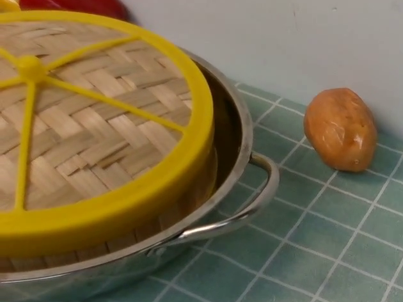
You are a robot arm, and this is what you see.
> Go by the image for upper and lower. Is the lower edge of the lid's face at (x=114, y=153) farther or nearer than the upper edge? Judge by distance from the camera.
Nearer
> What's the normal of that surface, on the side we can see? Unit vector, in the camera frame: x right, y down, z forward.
(0.07, -0.65, -0.75)
